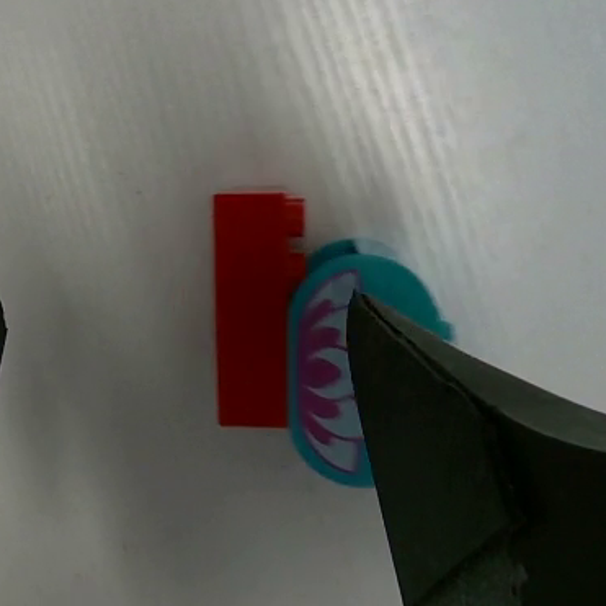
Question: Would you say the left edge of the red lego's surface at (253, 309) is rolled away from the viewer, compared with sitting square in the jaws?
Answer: yes

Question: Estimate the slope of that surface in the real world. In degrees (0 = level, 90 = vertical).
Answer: 1°

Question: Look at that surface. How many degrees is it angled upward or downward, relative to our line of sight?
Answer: 14° downward

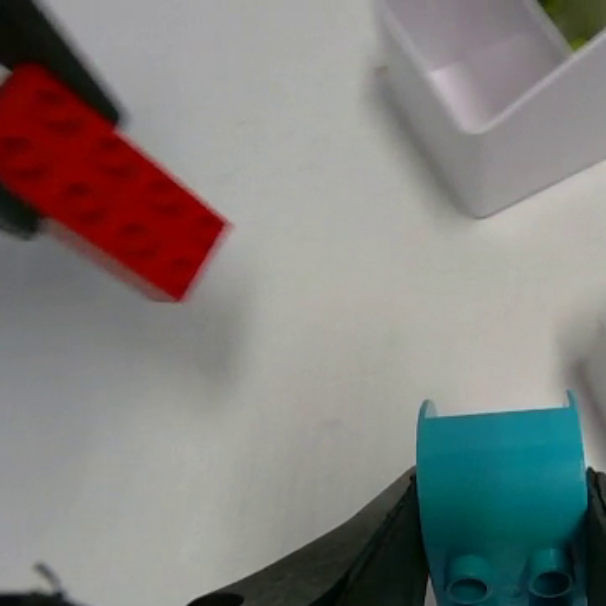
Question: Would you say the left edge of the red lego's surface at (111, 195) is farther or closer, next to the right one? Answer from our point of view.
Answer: closer

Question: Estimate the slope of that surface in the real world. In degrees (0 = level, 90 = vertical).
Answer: 53°

